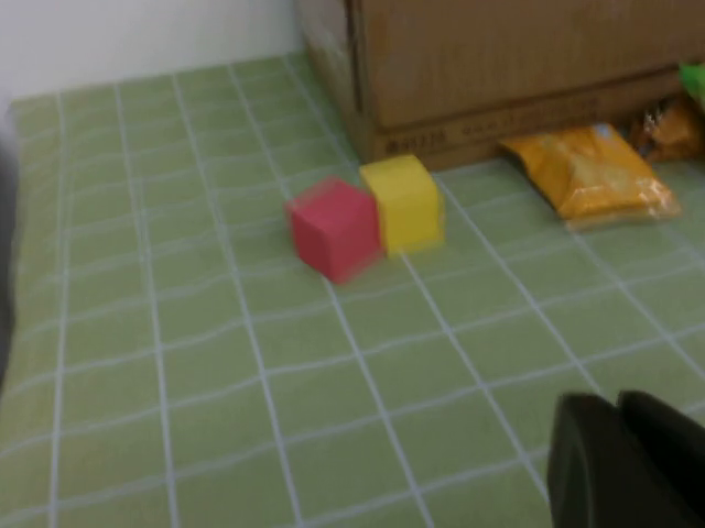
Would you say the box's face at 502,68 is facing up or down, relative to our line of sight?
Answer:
down
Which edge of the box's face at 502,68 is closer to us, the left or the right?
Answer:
left
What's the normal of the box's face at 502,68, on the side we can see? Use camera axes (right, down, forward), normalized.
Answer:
x=0.22, y=0.67, z=-0.71
